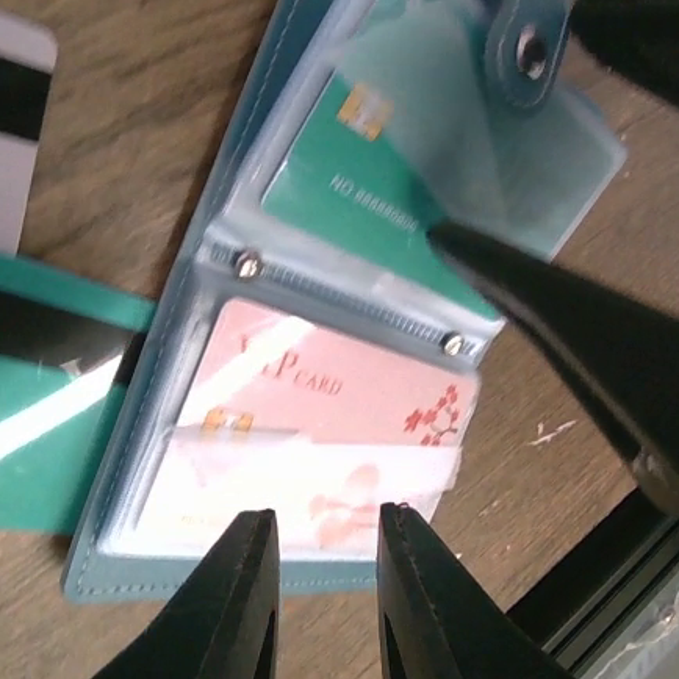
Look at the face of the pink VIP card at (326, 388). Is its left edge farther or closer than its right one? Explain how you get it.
Normal (right, down, forward): [0.50, 0.38, -0.78]
Result: Closer.

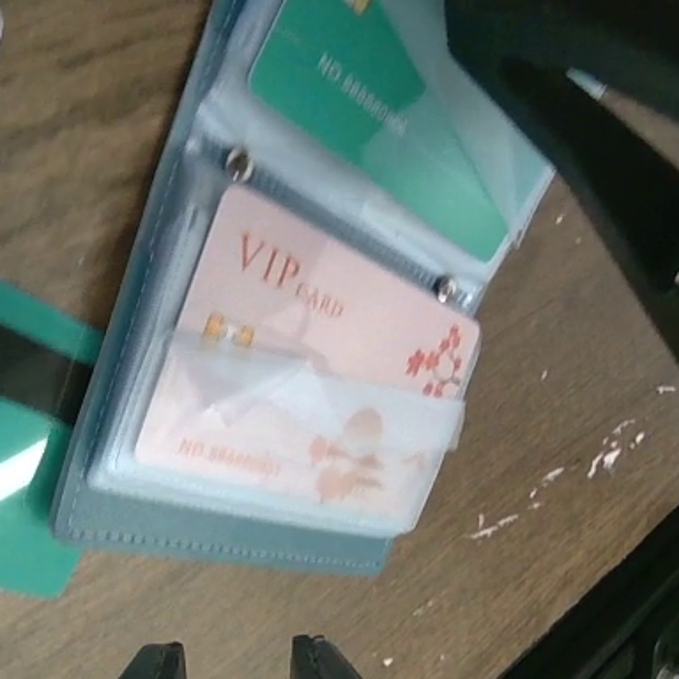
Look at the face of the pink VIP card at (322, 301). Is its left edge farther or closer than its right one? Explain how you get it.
Normal (right, down, forward): [0.67, 0.17, -0.72]
Result: Closer.

